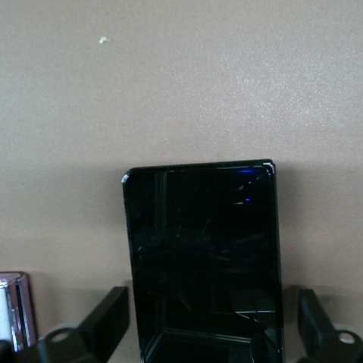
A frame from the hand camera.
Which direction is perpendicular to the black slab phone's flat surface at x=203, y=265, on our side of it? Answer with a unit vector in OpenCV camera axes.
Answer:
[-0.23, 0.11, -0.97]
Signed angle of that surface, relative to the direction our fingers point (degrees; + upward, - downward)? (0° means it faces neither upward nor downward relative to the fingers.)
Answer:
-2
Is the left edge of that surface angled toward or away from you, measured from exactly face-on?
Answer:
away
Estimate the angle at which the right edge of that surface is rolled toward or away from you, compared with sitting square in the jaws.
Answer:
toward by 4 degrees
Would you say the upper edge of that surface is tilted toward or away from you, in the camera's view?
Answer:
toward
